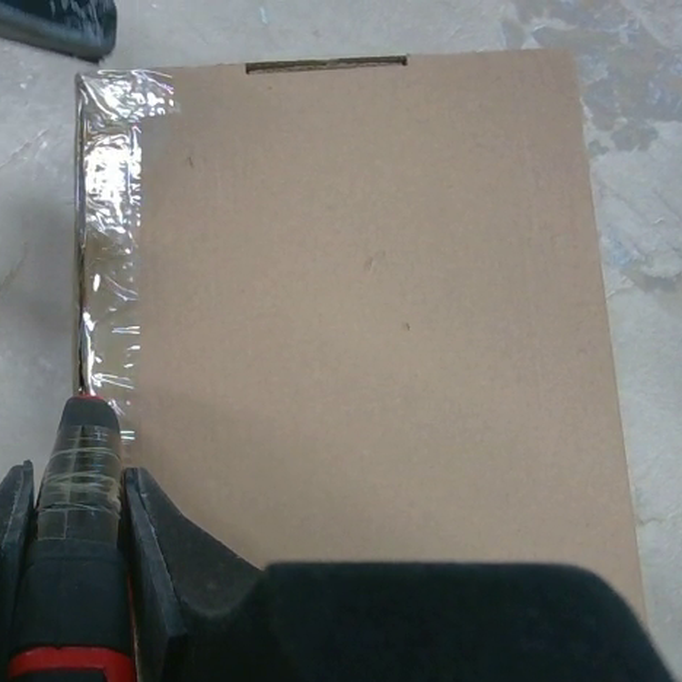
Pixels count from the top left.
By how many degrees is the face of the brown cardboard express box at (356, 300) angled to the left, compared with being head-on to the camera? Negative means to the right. -19
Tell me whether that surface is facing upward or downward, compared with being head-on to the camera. Up.
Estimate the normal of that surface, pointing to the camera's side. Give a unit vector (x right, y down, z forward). (0.30, -0.17, -0.94)
